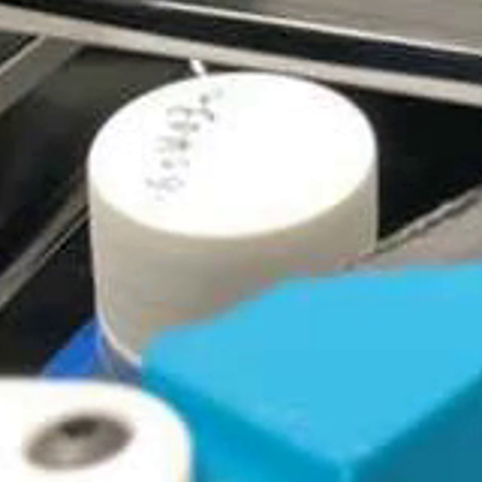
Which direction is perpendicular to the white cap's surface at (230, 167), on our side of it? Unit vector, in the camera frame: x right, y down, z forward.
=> [-0.03, -0.75, -0.66]
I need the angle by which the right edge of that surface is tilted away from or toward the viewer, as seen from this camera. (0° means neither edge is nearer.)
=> Toward by 3°
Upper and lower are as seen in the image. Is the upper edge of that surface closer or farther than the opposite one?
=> Farther
